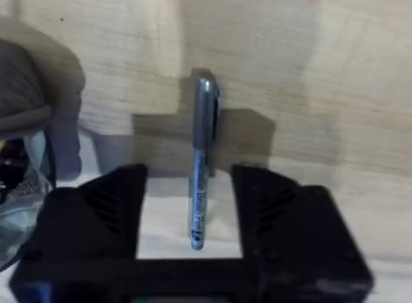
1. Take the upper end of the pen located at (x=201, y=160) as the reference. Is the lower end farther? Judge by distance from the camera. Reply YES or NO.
YES
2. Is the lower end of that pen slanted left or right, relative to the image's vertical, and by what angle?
Left by 3°
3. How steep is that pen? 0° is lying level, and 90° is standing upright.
1°
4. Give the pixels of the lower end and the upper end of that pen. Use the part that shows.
(x=196, y=249) and (x=206, y=73)
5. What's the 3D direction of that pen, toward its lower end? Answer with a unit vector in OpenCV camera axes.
[-0.05, 0.82, 0.57]
